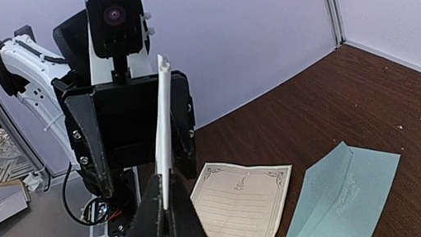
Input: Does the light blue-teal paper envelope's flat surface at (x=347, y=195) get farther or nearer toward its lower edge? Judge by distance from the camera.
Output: nearer
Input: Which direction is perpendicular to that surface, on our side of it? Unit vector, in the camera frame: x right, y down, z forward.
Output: (-0.33, -0.76, -0.56)
